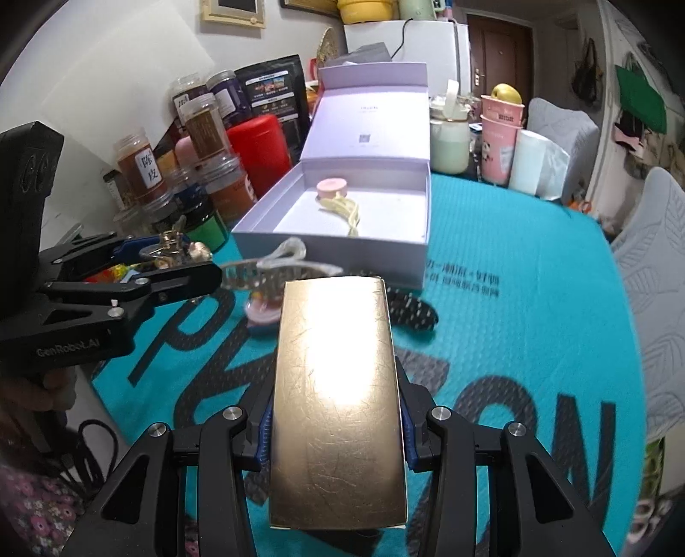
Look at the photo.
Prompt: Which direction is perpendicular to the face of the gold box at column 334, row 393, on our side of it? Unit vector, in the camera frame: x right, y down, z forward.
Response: [-0.05, -0.60, -0.80]

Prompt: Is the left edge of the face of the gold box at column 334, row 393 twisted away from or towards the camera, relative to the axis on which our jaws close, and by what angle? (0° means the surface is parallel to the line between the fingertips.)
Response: 4 degrees away from the camera

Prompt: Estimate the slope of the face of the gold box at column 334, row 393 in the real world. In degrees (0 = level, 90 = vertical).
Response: 9 degrees

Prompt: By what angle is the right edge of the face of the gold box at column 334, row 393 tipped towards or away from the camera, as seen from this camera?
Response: 5 degrees towards the camera

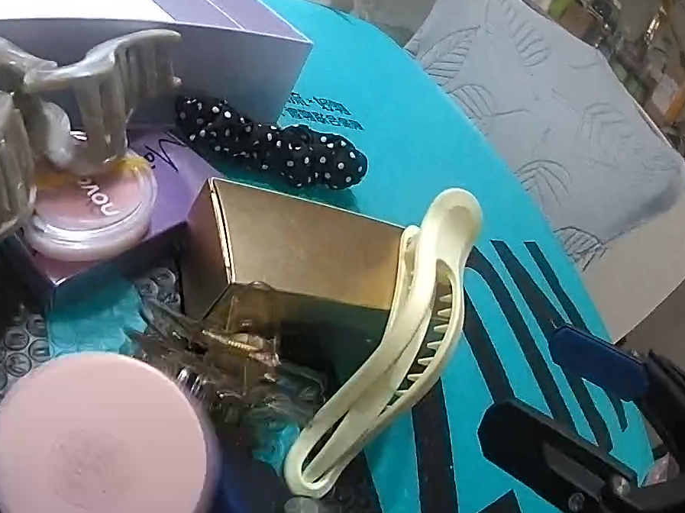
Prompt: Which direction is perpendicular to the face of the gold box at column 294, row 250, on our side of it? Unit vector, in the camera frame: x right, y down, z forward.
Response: [0.56, -0.58, -0.59]

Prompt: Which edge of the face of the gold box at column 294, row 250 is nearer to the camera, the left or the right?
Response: the left edge

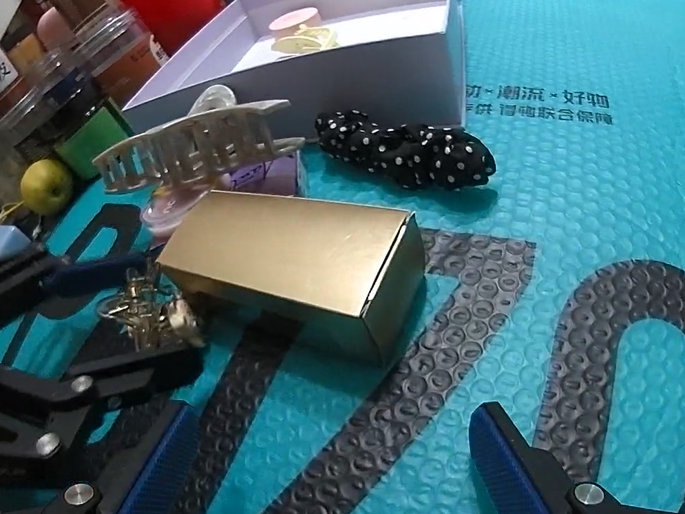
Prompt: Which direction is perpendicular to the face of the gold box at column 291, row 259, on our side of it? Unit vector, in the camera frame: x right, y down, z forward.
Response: [-0.31, -0.58, -0.76]

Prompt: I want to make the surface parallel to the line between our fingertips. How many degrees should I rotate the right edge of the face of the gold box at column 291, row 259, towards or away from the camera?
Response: turn it 19 degrees away from the camera

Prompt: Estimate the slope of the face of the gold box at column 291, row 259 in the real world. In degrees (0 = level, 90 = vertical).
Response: 2 degrees

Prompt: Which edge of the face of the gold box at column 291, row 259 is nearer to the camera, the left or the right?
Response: the right edge

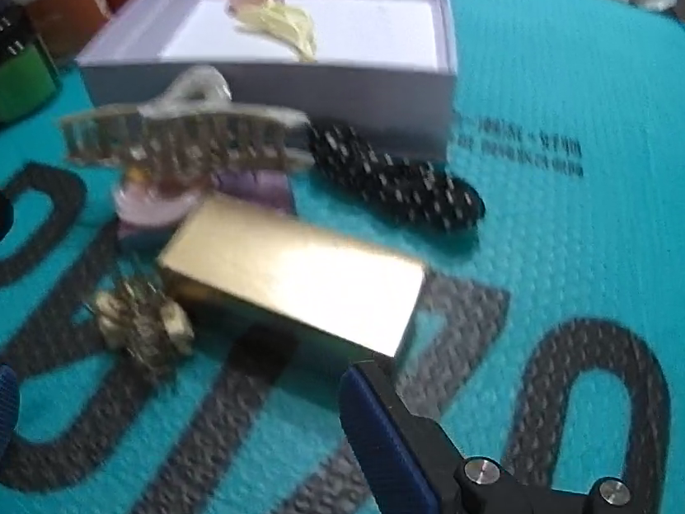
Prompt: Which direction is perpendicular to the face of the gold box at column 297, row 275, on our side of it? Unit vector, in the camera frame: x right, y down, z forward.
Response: [0.00, -0.58, -0.82]

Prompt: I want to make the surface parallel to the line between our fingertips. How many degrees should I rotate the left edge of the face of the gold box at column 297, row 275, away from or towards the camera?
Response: turn it 15 degrees towards the camera

